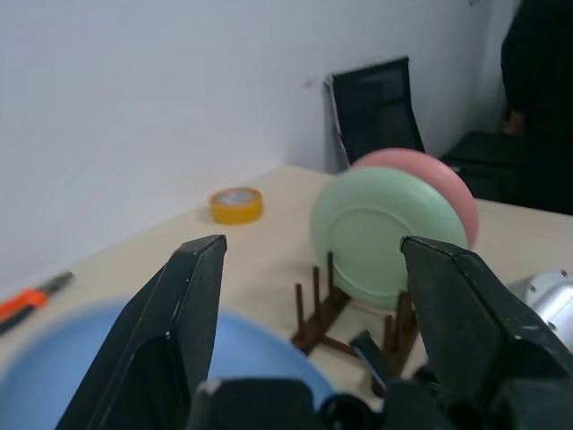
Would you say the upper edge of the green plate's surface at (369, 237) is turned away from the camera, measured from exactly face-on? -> No.
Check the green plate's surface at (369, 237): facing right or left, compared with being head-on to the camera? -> Left.
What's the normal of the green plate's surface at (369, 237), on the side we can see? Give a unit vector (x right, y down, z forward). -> [-0.50, 0.39, -0.78]
